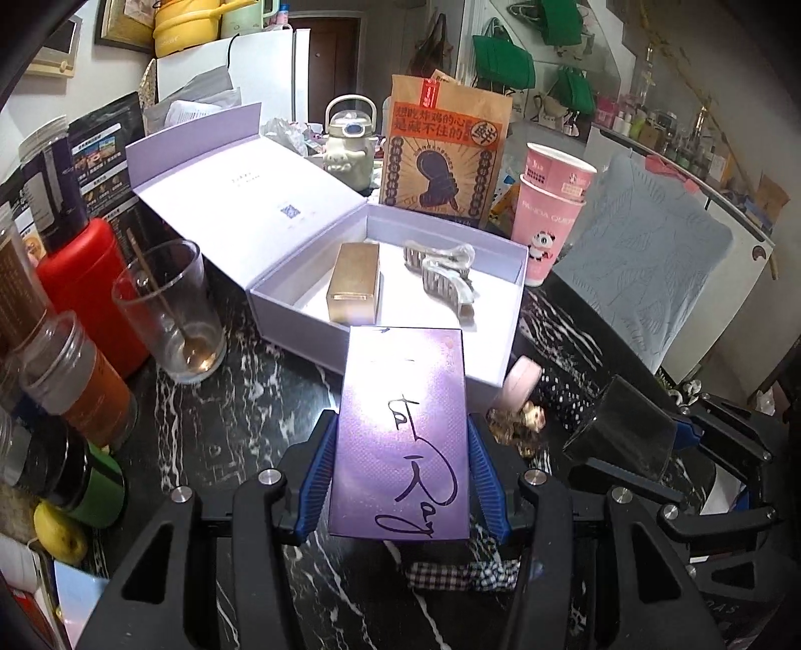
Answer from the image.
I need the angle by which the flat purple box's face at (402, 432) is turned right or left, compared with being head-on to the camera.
2° right

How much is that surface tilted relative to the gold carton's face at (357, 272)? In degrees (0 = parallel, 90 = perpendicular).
11°

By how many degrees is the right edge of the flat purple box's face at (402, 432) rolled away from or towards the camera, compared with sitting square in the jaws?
1° away

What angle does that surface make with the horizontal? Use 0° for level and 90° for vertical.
11°

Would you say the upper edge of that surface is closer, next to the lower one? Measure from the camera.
no

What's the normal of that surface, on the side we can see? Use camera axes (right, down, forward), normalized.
x=0.03, y=-0.56, z=-0.83

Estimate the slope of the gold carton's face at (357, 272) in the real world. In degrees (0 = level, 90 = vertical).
1°

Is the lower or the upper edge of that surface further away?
upper

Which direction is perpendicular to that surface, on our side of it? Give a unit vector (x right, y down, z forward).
x=0.06, y=-0.71, z=-0.70

